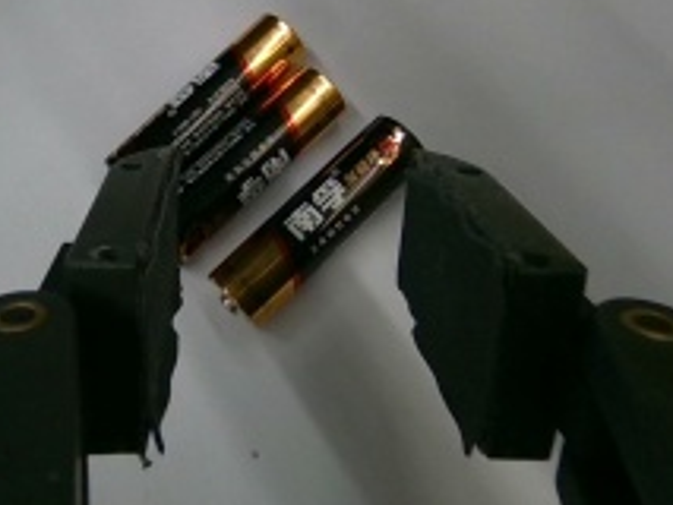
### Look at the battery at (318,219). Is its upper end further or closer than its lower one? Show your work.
Ends: upper (407,129); lower (229,307)
Axis, lower to upper (right, down, forward): x=0.69, y=-0.70, z=0.18
Result: further

